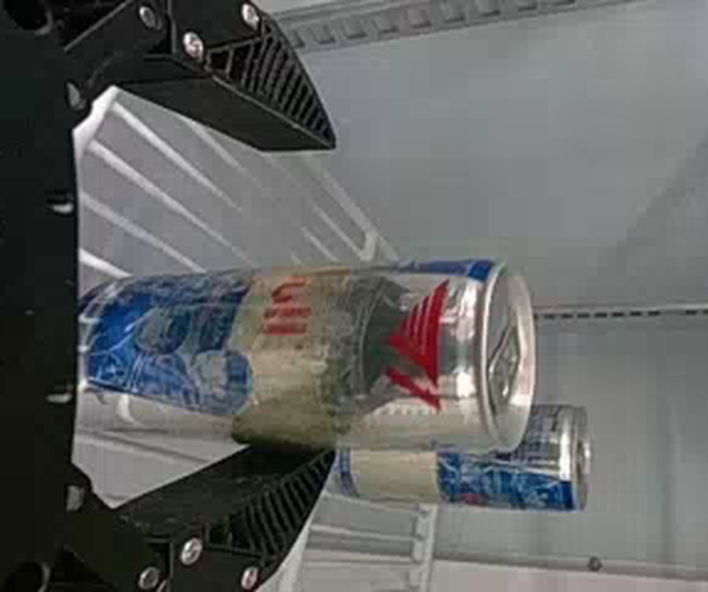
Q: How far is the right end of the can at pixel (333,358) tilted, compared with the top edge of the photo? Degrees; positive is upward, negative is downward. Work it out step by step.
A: Ends: right (534,358); left (74,358)
Result: 0
